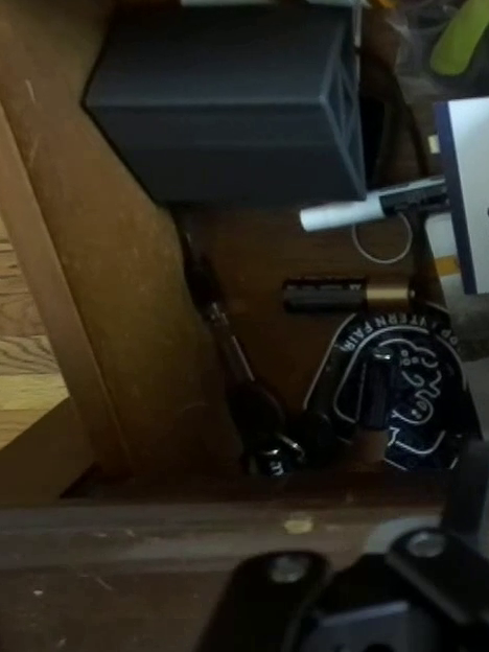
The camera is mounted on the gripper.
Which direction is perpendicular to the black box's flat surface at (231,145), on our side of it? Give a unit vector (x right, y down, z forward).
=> (-0.24, 0.82, -0.52)
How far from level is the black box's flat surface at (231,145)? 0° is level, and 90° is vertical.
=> 34°
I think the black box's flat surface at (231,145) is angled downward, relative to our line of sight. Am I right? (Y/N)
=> Y
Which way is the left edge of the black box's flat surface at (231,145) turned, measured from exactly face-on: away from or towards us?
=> Away
